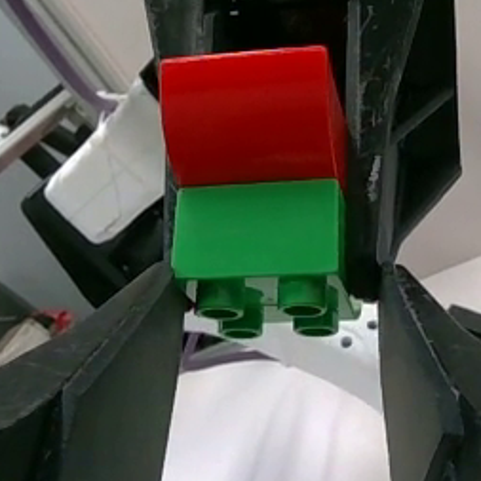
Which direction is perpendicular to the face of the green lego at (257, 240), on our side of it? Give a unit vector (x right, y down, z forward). (-0.23, -0.29, -0.93)
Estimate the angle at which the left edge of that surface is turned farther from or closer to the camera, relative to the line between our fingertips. Farther by 8°.
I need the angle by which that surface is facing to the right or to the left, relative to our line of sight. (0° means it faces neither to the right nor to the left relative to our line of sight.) Left by 12°.
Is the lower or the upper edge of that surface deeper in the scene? Upper.
